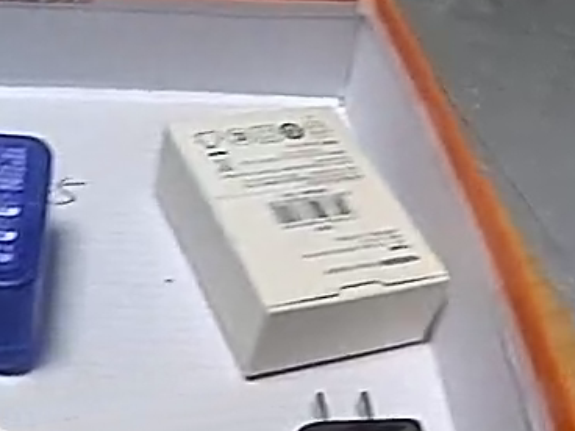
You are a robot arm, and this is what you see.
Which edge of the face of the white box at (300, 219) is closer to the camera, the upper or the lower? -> The lower edge
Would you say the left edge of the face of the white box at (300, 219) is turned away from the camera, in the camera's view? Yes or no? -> No
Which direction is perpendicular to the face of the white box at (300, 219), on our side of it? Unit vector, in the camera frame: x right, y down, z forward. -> [0.23, -0.74, -0.64]
